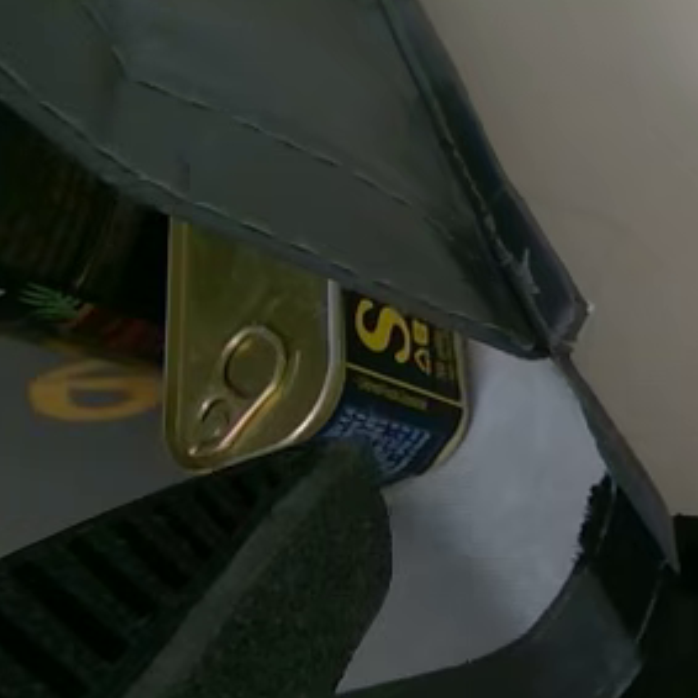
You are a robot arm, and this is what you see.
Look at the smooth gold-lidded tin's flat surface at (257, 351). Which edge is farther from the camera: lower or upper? The upper edge.
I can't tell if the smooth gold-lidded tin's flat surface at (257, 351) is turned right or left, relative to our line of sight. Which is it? Left.
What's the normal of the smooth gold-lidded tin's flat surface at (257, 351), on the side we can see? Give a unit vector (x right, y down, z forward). (-0.70, -0.28, -0.65)
